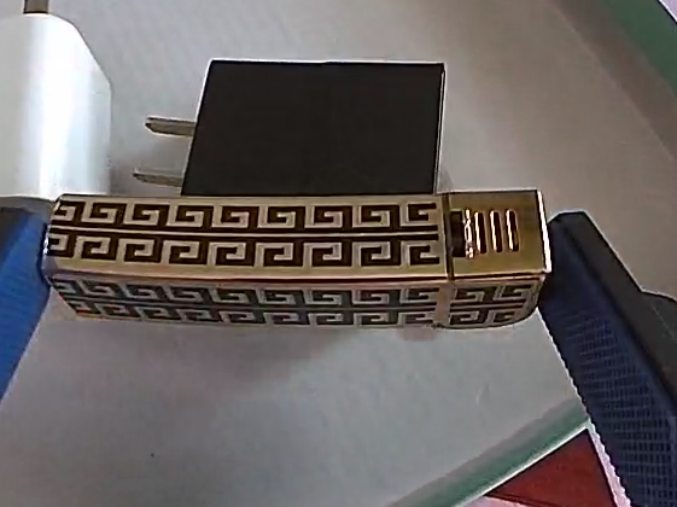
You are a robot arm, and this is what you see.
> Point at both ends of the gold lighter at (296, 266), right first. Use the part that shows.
(549, 253) and (43, 260)
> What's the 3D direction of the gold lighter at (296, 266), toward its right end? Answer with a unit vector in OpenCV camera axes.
(1.00, -0.02, -0.05)
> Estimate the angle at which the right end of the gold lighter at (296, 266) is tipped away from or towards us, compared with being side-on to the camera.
7° towards us.
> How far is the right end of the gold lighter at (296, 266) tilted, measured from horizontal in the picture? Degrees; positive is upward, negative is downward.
1
